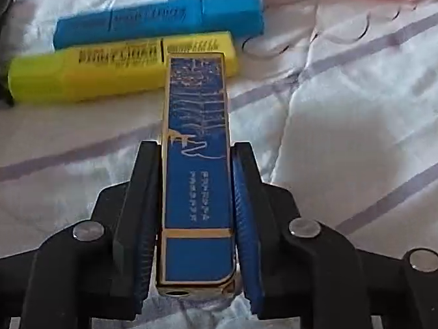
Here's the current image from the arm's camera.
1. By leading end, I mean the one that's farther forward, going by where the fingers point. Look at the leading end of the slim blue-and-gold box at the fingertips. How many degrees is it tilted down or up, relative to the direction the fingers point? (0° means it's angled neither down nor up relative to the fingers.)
Up by 23 degrees.
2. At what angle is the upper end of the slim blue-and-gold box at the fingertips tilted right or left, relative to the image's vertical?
Left by 1 degree.
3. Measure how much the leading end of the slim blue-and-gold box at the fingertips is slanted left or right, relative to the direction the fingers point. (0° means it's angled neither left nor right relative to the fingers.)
0 degrees.
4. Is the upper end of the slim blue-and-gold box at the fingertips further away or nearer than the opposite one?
Further away.
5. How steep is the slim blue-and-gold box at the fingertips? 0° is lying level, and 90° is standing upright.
6 degrees.
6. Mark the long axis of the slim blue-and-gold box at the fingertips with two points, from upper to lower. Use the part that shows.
[194, 50] and [198, 294]
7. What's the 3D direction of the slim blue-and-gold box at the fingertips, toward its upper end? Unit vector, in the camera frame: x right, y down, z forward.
[-0.05, -0.81, 0.59]
